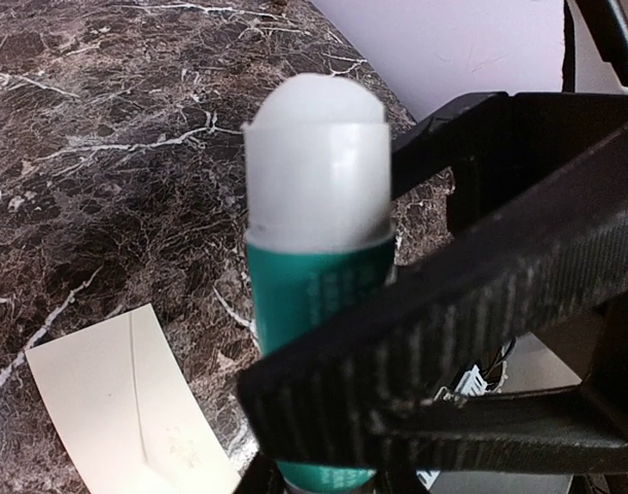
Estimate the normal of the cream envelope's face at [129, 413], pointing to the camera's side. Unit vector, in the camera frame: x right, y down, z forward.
x=0.50, y=-0.40, z=-0.77

